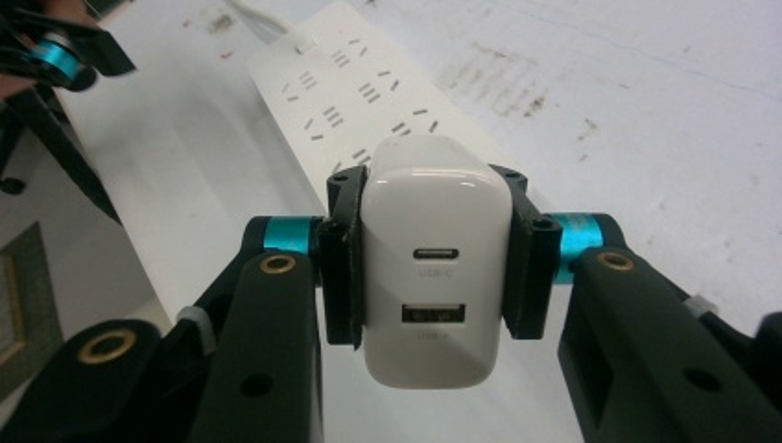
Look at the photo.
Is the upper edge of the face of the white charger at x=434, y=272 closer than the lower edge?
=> Yes
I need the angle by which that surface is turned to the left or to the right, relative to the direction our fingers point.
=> 3 degrees to the left
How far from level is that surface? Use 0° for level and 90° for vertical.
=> 45 degrees
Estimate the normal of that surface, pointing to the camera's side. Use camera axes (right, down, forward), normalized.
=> x=-0.05, y=0.26, z=-0.96
